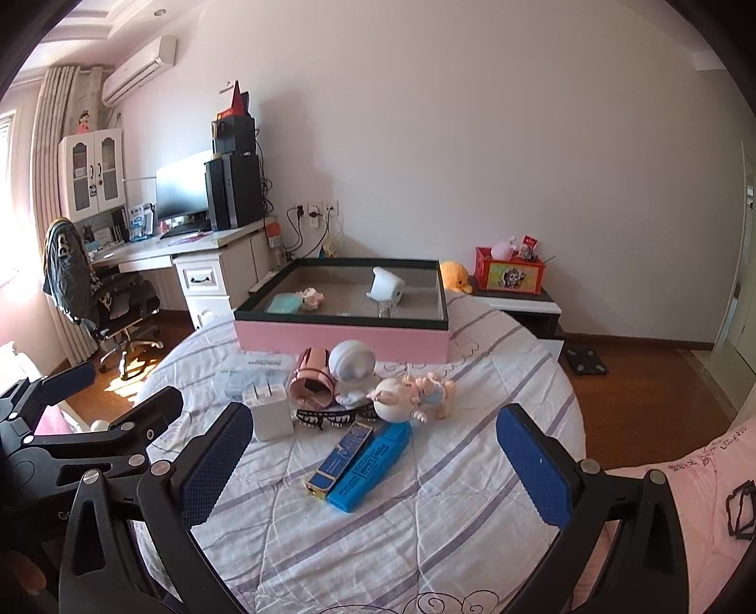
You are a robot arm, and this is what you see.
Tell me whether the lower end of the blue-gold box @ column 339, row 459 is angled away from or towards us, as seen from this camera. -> towards
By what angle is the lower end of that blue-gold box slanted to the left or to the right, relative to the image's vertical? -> left by 36 deg
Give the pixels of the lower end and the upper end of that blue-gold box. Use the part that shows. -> column 313, row 494 and column 365, row 422
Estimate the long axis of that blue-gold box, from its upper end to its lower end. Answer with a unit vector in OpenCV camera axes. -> (-0.42, 0.38, -0.82)
